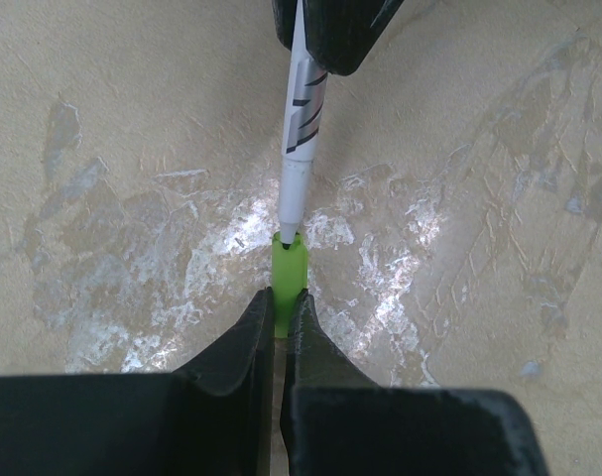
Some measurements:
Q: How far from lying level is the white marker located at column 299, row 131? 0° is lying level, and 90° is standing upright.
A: 40°
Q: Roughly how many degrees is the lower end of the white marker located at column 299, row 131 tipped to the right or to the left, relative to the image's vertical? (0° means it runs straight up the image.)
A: 4° left
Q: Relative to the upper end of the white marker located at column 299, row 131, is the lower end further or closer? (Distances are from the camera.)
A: further
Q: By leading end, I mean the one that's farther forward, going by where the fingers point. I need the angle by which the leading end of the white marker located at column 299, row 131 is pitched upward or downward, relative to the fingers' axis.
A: 75° up
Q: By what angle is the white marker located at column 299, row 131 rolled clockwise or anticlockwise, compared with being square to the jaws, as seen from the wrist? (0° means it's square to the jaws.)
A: 4° clockwise
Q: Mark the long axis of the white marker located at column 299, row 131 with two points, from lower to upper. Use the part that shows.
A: column 290, row 244 and column 309, row 1
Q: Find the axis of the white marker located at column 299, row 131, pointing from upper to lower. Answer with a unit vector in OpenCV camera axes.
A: (-0.08, 0.84, 0.54)
